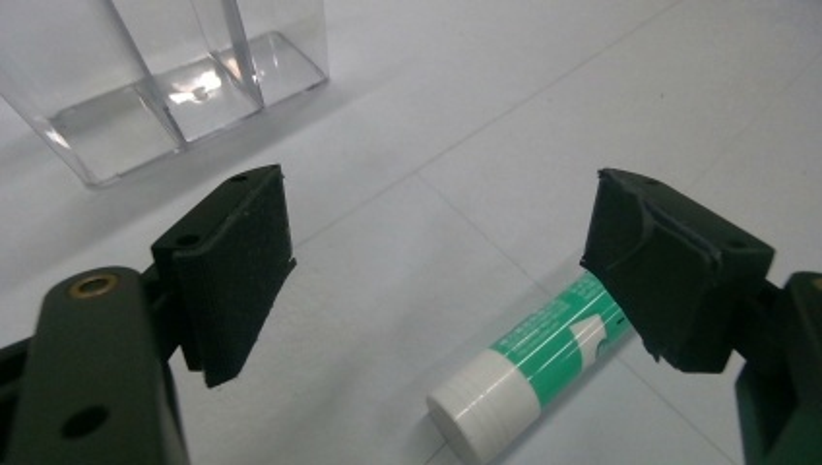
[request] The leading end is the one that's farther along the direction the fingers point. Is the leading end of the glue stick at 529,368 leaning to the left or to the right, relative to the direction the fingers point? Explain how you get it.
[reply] Ends: right 611,294; left 446,441
Axis, left to right (right, down, forward): [0.79, -0.50, 0.36]
Fingers: [0.00, -0.30, 0.95]
Result: To the right
